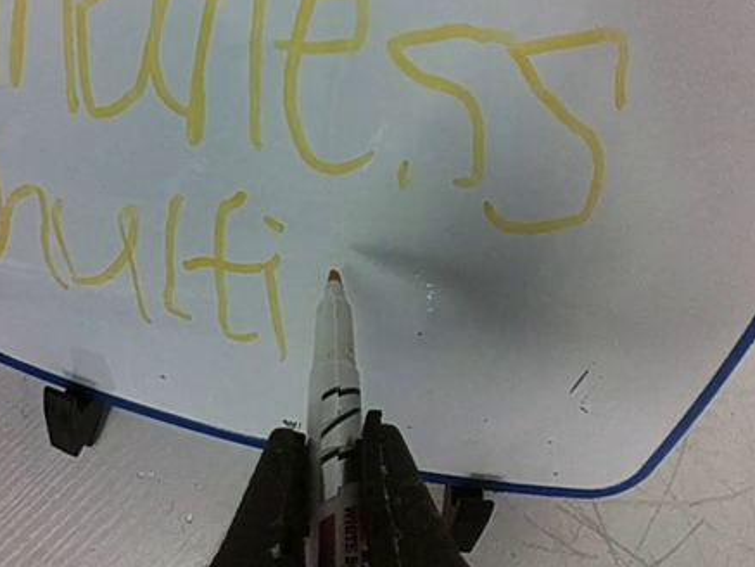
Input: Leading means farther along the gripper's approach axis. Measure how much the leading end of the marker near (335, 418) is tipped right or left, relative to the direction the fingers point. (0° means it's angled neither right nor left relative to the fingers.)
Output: 0 degrees
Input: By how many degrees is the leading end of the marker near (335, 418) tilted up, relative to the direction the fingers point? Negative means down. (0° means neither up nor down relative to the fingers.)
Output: -10
